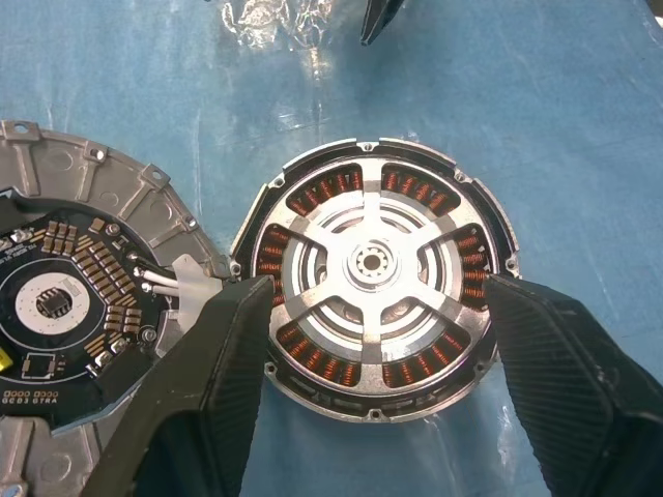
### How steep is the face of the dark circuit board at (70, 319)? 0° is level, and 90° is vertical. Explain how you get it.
Normal (right, down, forward): (0.62, -0.26, -0.74)
Up: (-0.05, -0.31, -0.95)
Result: 41 degrees.

